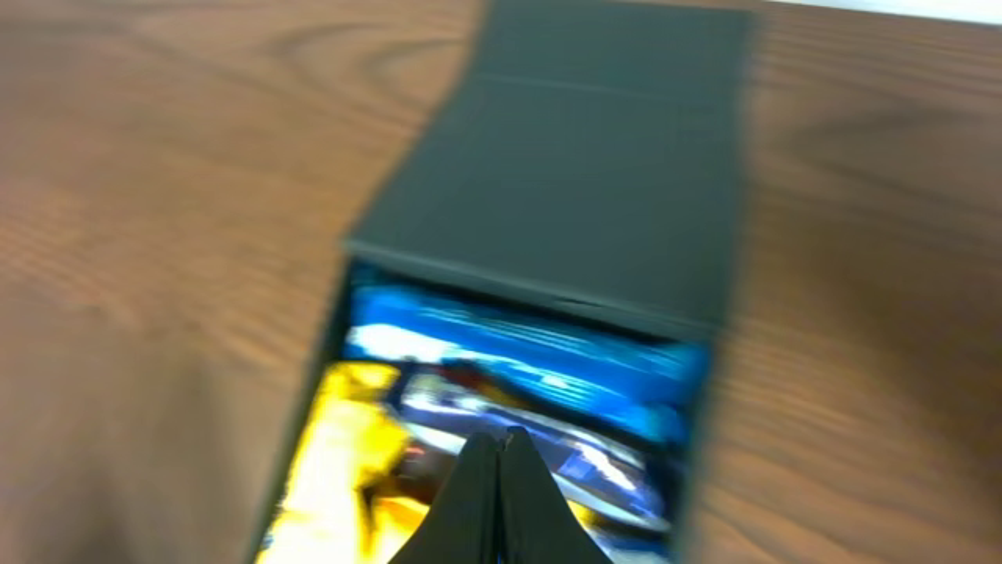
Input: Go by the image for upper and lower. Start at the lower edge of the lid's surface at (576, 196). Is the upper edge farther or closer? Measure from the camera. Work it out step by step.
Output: Normal (right, down, forward): x=-0.04, y=-0.65, z=-0.76
Result: Farther.
